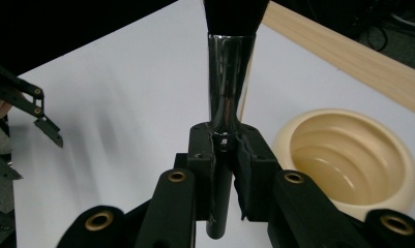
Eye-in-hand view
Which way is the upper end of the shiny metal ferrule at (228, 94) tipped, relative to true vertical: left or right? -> right
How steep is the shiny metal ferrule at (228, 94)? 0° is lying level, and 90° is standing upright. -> 68°
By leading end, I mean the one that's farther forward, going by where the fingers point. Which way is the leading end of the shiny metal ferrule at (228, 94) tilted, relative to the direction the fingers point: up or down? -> down
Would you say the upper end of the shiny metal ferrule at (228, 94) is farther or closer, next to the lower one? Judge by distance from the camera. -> closer
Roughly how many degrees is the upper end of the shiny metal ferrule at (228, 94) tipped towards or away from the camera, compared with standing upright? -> 20° away from the camera
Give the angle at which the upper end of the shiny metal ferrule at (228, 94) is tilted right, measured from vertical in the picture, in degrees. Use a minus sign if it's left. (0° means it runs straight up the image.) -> 5
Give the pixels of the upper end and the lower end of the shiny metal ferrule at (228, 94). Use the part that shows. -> (233, 35) and (223, 150)
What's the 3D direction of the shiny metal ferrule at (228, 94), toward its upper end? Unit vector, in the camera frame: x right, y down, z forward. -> x=0.02, y=-0.81, z=-0.58
